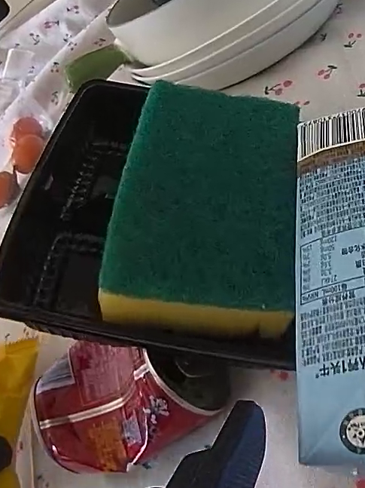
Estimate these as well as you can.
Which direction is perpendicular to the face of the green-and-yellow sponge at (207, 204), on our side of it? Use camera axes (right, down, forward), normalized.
[0.06, -0.49, -0.87]
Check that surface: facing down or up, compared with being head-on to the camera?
up
